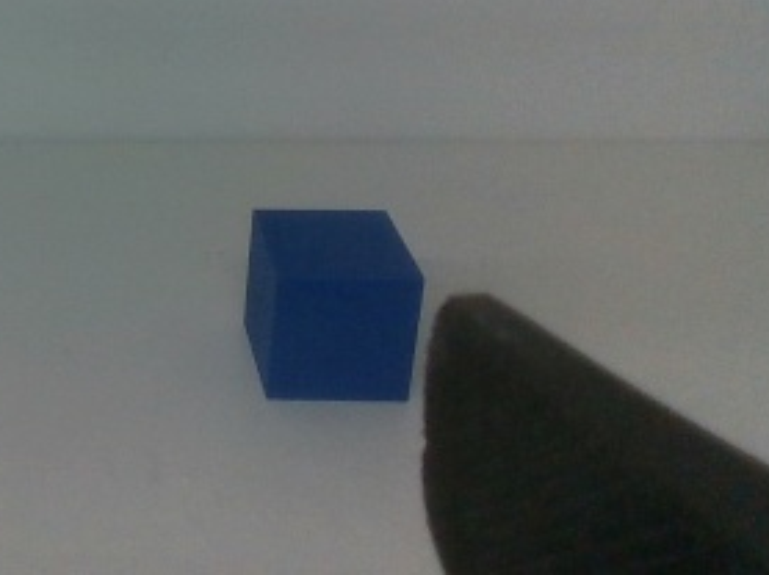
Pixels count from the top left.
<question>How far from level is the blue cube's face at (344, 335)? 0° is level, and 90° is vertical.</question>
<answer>89°</answer>
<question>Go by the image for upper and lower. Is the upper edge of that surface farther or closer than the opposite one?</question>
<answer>closer</answer>
